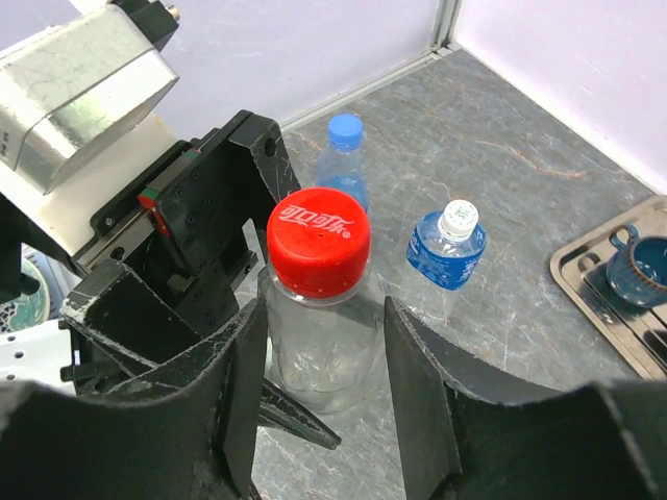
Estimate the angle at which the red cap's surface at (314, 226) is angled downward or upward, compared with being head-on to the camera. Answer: 36° up
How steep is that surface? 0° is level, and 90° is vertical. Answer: 4°
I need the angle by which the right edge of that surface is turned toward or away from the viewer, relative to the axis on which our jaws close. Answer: 2° toward
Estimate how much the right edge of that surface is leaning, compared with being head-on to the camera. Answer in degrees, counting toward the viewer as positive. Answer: 5
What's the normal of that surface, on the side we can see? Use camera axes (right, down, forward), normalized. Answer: x=-0.03, y=-0.54, z=-0.84
